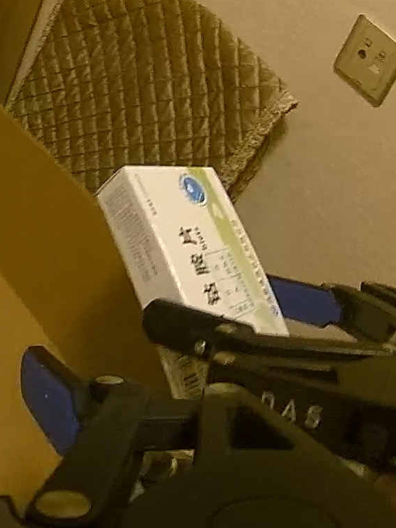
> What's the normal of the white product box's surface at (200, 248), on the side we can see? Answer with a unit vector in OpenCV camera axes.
(0.68, -0.45, -0.59)
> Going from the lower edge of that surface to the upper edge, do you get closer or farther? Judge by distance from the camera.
Farther
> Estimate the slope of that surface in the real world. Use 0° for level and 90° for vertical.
14°
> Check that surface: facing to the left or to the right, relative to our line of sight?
Right
